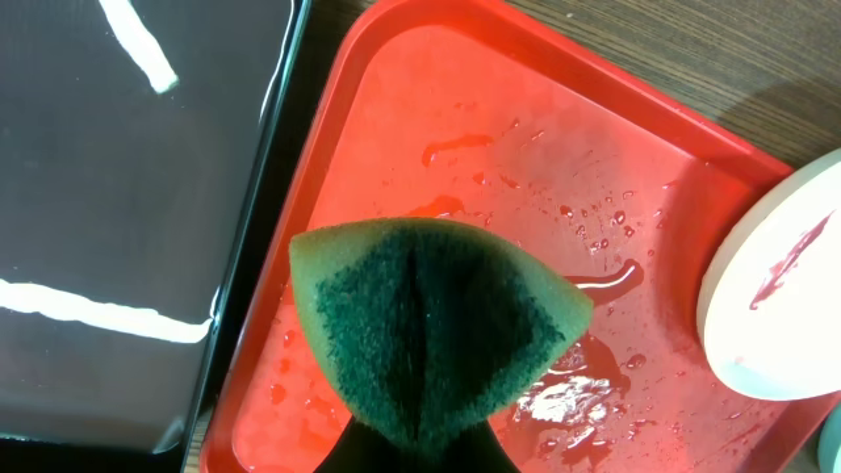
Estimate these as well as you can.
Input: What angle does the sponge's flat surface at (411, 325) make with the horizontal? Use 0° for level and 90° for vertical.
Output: 37 degrees
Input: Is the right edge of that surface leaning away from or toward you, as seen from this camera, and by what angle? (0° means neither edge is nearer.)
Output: away by 3 degrees
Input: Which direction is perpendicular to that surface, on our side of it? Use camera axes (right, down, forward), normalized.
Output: (0.08, -0.30, -0.95)
